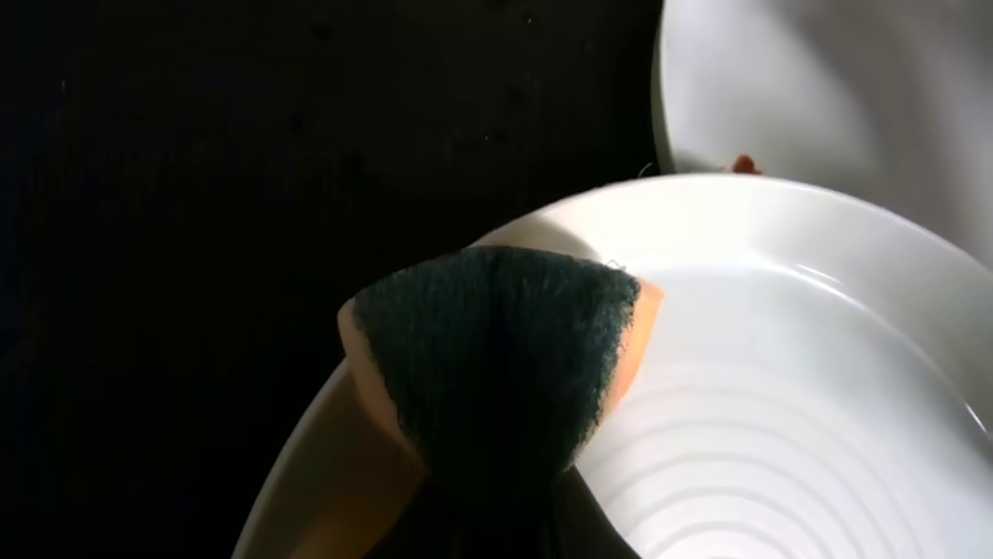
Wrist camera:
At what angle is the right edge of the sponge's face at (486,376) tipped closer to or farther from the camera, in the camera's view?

Closer to the camera by 5 deg.

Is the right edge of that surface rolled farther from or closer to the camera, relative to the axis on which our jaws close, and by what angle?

Closer to the camera by 4 deg.

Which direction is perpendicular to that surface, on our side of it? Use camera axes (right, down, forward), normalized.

x=-0.07, y=-0.27, z=-0.96

